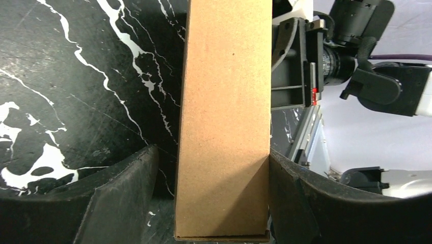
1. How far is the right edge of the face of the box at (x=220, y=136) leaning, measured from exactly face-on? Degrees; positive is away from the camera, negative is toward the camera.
11
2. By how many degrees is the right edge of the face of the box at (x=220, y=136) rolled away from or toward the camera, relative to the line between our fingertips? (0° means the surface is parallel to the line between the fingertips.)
9 deg away.
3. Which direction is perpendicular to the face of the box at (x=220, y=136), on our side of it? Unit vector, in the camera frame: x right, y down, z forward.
(0.17, -0.09, -0.98)
